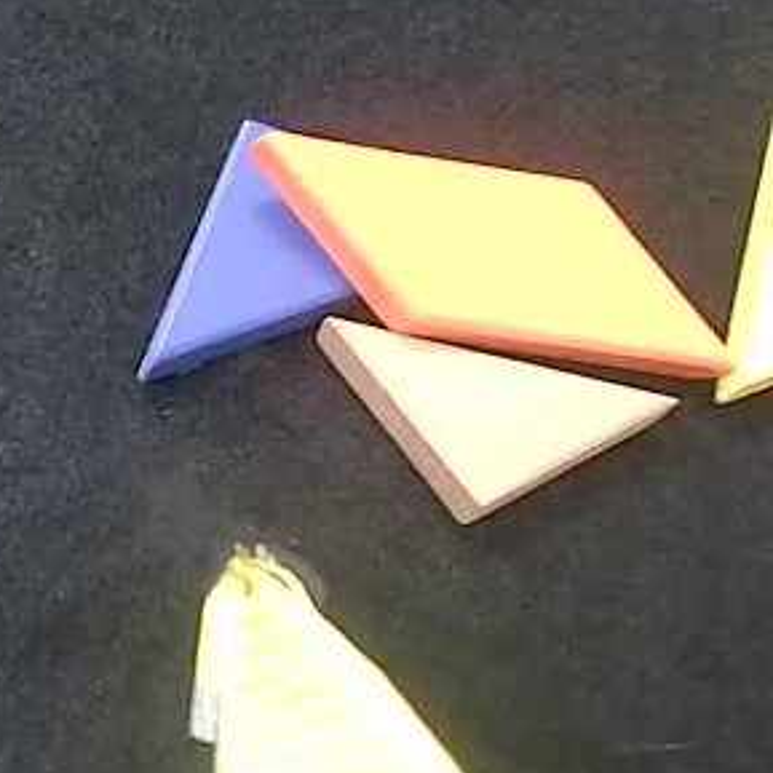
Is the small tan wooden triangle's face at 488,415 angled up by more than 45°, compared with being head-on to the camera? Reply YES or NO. NO
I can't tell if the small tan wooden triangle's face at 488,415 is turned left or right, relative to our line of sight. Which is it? right
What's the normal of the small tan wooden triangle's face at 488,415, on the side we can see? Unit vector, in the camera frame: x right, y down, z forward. (0.28, -0.40, -0.87)
